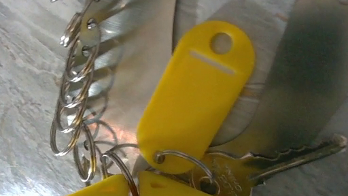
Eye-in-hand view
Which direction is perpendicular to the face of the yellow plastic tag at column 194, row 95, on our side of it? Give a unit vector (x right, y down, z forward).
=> [-0.26, 0.09, -0.96]
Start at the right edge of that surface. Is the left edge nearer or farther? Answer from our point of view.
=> Farther.
